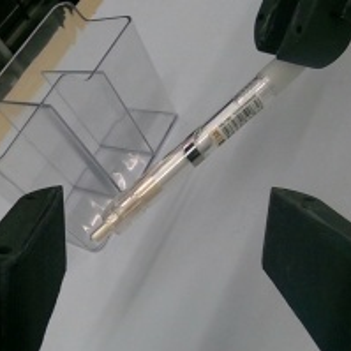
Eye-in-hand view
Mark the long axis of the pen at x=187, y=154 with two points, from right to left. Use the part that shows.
x=296, y=60 and x=91, y=237
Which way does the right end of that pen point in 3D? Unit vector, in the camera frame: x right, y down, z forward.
(0.76, -0.65, -0.03)
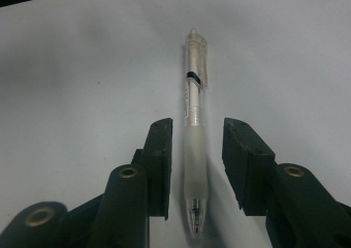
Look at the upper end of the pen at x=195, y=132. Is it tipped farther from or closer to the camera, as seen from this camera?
farther
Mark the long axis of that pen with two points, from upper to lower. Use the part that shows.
x=196, y=29 and x=194, y=239
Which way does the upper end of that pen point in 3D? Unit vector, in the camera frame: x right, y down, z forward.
(0.06, -0.83, 0.56)
